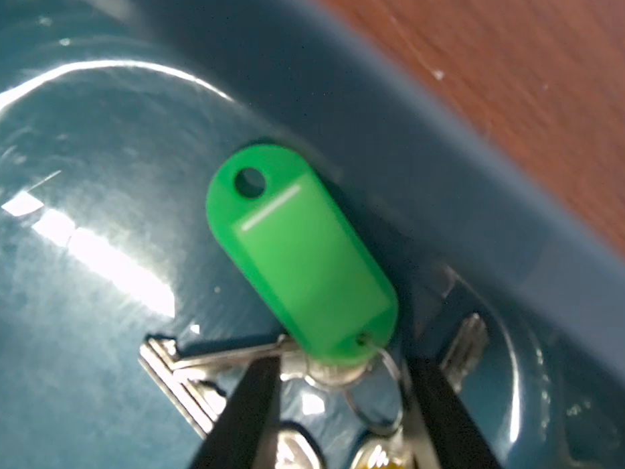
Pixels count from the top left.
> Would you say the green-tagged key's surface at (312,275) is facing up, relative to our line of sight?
No.
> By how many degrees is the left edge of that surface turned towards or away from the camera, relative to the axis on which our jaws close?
9 deg towards.
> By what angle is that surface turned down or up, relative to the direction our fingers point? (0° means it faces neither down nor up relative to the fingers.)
18 deg up.
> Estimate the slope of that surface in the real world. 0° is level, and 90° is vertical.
3 deg.
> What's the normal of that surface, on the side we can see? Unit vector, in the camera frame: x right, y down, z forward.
x=0.13, y=0.35, z=-0.93
